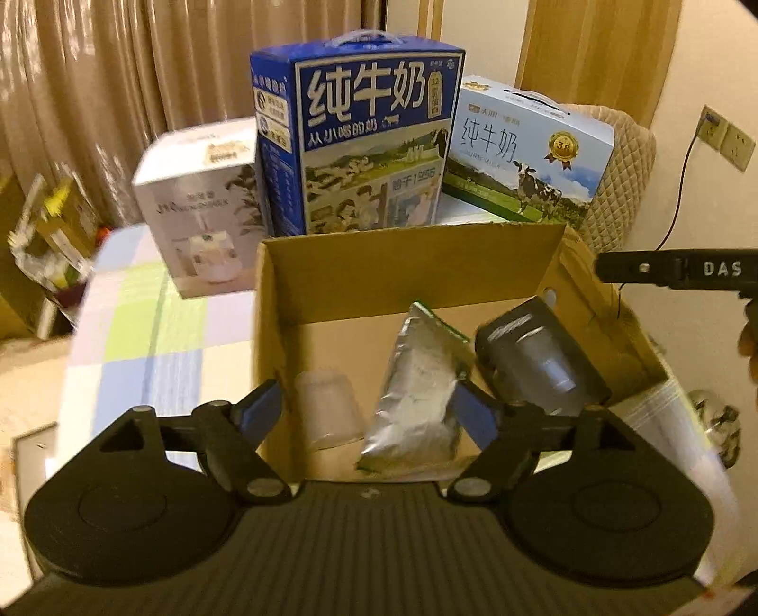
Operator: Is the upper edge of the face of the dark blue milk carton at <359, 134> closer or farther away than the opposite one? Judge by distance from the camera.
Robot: closer
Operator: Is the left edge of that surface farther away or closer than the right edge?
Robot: closer
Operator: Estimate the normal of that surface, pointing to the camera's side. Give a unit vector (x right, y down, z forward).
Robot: [0.62, 0.62, -0.47]
